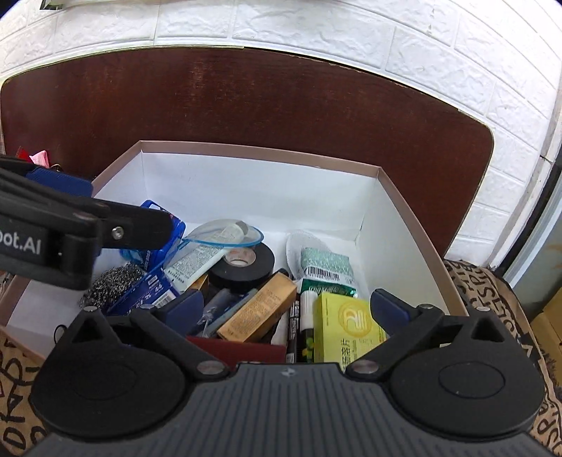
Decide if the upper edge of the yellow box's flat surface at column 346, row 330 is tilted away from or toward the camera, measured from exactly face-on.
Away from the camera
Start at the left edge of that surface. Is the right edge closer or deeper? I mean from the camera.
Deeper
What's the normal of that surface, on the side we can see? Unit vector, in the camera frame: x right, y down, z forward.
(0.28, -0.63, -0.72)
